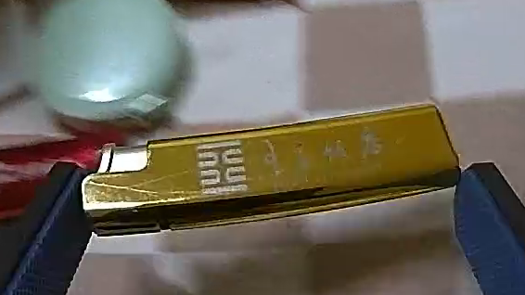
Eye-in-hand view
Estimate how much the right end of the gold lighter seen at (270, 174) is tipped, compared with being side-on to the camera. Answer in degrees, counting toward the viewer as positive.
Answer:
-6
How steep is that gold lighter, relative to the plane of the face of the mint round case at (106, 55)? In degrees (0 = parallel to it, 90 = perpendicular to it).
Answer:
10 degrees
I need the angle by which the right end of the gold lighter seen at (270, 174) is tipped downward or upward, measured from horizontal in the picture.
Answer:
8 degrees up
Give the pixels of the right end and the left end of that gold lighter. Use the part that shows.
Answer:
(456, 142) and (83, 194)
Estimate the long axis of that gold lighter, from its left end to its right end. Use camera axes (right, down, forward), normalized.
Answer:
(0.99, -0.13, 0.08)
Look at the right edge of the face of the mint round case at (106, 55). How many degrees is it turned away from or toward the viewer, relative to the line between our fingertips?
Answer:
7 degrees toward
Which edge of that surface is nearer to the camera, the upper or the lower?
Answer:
Lower
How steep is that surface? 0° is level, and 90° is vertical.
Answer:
3 degrees
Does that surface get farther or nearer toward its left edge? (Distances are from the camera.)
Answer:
Farther
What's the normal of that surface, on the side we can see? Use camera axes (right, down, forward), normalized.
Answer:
(-0.14, -0.33, -0.93)
